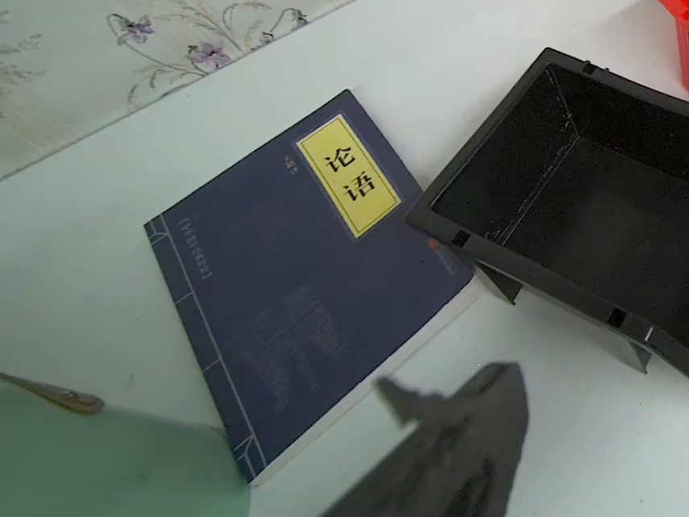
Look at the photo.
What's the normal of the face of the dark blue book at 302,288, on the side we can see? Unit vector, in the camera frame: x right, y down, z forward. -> (-0.52, -0.39, -0.76)
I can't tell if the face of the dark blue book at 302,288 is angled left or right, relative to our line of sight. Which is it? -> left
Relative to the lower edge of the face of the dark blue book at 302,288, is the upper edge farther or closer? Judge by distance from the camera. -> farther
